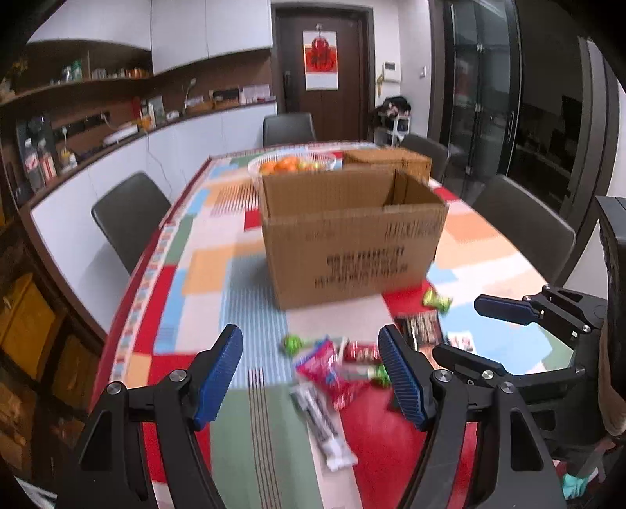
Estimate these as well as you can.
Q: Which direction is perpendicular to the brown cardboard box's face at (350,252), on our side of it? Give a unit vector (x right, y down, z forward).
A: (0.18, 0.63, -0.75)
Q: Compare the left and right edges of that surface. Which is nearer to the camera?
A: The left edge.
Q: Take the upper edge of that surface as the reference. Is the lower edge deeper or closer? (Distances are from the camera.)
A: Deeper.
